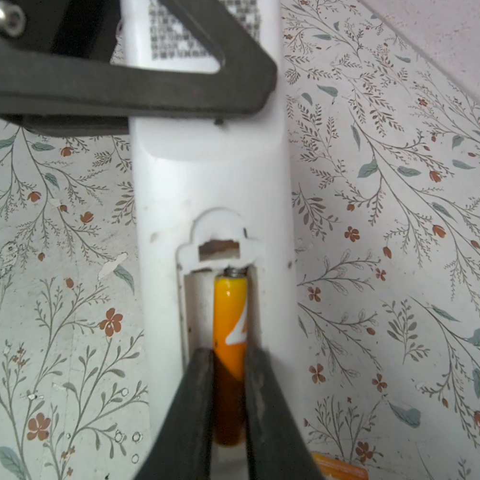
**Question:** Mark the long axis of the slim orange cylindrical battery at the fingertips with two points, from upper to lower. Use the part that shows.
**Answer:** x=230, y=268 and x=228, y=445

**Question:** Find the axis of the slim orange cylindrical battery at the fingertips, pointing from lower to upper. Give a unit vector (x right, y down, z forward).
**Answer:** [0.01, -0.97, -0.24]

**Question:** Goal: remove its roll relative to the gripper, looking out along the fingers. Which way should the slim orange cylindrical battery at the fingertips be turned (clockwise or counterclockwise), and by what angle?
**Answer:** Turn it counterclockwise by 1°

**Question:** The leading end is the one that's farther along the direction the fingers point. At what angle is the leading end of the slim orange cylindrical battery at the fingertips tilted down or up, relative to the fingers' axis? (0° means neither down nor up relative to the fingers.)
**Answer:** Up by 68°

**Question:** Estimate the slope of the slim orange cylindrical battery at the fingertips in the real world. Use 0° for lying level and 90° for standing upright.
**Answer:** 37°

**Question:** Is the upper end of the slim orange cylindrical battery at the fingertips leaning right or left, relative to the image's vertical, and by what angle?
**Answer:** 0°

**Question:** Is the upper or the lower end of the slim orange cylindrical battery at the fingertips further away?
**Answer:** Lower

